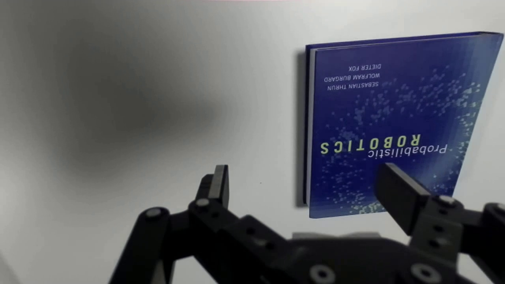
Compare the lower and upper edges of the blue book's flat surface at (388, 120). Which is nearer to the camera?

the upper edge

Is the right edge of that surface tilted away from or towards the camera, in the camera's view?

away from the camera

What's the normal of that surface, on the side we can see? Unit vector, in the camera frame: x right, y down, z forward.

(0.07, 0.44, -0.90)

